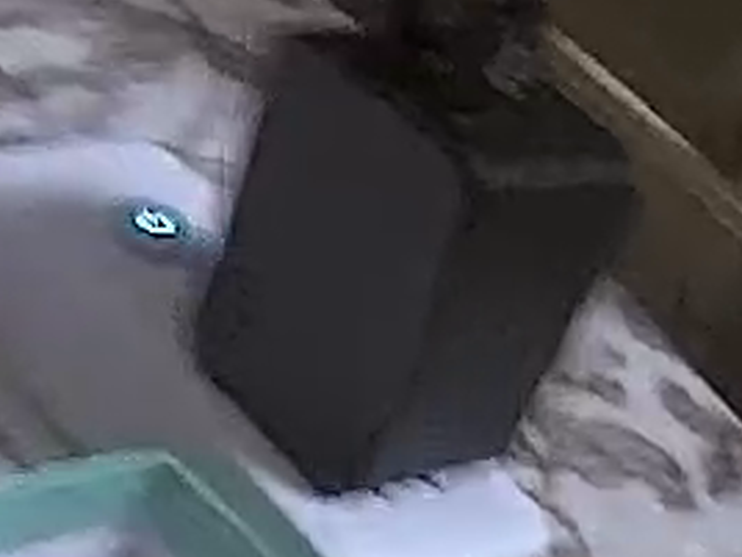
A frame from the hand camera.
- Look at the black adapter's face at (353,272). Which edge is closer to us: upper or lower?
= upper
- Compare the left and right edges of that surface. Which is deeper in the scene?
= left
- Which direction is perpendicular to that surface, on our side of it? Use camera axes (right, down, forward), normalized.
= x=-0.69, y=0.19, z=-0.70
